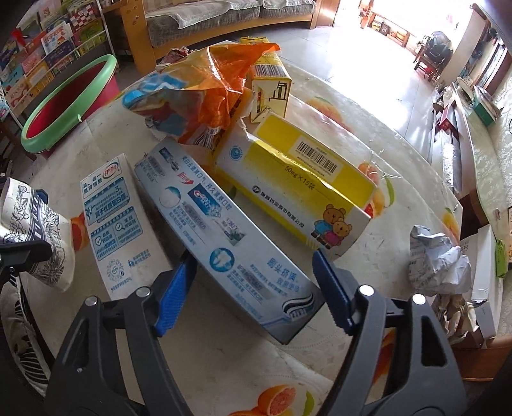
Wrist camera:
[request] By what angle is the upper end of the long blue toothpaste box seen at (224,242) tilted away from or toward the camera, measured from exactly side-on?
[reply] 15° away from the camera.
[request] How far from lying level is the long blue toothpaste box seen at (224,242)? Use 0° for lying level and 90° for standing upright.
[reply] 1°.
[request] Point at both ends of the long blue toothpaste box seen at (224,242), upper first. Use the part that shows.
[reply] (151,150) and (307,325)
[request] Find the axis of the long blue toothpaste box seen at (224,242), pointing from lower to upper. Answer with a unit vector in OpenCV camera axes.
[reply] x=-0.68, y=-0.70, z=0.20
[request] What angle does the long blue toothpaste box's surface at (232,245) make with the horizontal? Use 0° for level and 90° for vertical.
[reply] 3°.
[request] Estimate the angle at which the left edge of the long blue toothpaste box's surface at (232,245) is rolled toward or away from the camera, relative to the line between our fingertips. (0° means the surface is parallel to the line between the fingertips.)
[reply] 2° toward the camera.
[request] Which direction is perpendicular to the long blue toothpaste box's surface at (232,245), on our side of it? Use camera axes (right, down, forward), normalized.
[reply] x=0.04, y=-0.31, z=-0.95
